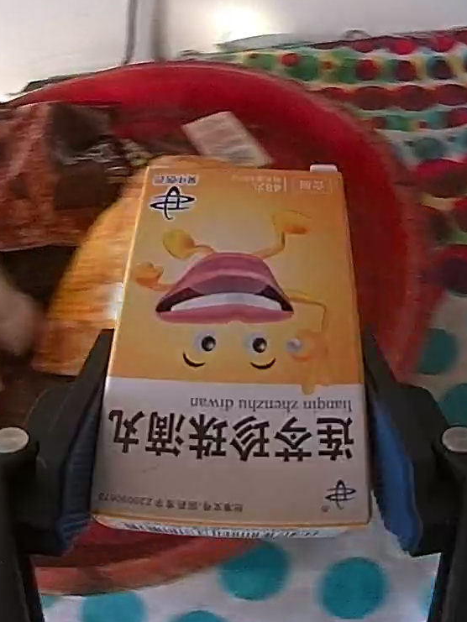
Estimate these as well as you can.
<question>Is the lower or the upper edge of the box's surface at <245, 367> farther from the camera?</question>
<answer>Upper.</answer>
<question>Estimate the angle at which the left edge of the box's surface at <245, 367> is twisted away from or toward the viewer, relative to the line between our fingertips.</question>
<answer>Away by 2°.</answer>
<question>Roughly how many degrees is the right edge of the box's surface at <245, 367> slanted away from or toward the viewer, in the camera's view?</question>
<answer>0°.</answer>
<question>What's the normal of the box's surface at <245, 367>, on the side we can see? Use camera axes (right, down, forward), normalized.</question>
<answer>x=-0.02, y=-0.48, z=-0.88</answer>
